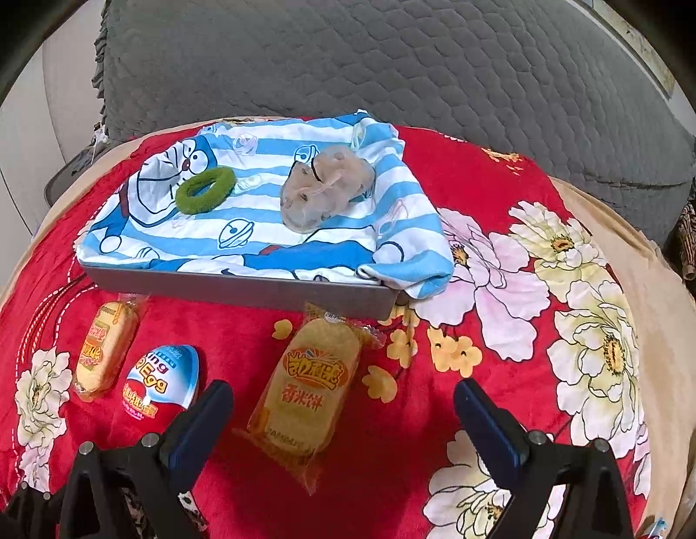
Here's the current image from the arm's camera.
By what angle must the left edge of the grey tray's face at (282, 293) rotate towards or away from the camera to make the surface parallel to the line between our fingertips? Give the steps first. Normal (right, down, forward): [-0.08, 0.74, -0.67]
Line between the fingertips: [1.00, 0.00, 0.01]
Result: turn it towards the camera by 5 degrees
